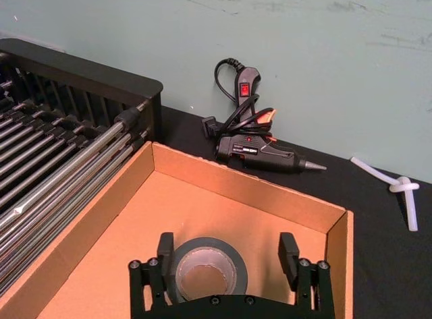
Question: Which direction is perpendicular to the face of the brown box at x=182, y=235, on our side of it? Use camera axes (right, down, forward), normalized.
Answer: (0.08, -0.72, -0.69)

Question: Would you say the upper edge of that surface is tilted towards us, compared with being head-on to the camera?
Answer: no

